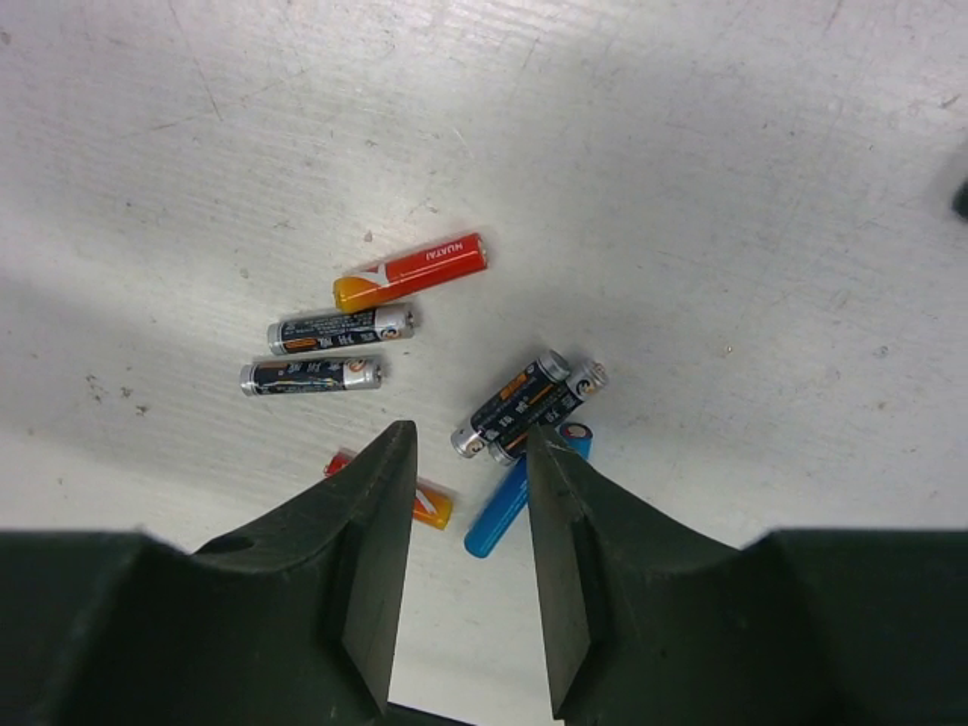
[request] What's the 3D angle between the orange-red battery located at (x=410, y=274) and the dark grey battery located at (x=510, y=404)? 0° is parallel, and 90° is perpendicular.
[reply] 29 degrees.
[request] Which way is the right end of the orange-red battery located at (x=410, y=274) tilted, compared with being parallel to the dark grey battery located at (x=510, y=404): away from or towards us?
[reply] Away.
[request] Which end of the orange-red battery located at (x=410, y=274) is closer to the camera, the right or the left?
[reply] Right.
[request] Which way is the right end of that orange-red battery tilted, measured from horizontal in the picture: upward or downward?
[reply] Up.
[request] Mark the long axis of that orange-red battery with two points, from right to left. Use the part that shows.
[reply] (x=484, y=249) and (x=334, y=299)
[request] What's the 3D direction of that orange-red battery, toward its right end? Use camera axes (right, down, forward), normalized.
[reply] x=0.94, y=-0.28, z=-0.20
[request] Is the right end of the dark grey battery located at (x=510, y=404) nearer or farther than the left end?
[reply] Nearer.
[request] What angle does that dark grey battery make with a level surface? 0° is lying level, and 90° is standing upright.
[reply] 3 degrees.
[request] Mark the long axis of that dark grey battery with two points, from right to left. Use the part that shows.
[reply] (x=564, y=358) and (x=457, y=451)
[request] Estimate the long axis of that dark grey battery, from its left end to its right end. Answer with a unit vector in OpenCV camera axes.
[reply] x=0.66, y=-0.62, z=-0.43
